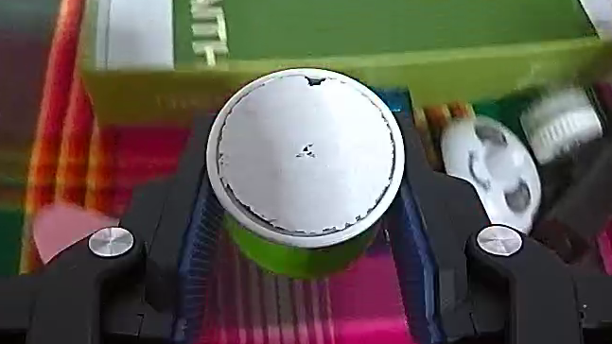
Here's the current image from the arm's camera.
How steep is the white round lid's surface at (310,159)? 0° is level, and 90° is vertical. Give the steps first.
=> Normal (right, down, forward): (0.05, -0.34, -0.94)
Up: (0.13, -0.41, -0.90)
Result: 7°
